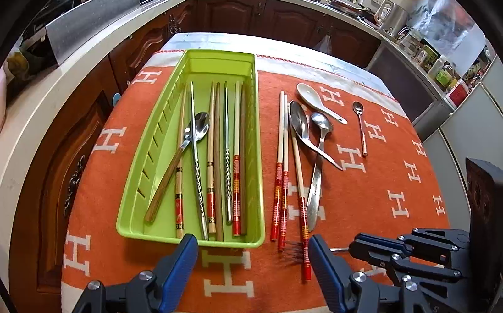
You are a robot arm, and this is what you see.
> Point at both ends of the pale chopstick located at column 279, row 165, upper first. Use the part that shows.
column 282, row 90 and column 274, row 241
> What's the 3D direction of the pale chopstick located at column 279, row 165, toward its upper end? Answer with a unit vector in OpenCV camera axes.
[0.12, -0.80, 0.59]
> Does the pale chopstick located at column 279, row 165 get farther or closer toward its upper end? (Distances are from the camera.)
Farther
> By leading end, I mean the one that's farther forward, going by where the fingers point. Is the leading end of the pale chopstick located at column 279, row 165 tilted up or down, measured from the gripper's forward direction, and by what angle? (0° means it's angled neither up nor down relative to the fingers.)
48° up
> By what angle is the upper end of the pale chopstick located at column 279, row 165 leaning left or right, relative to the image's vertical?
3° right
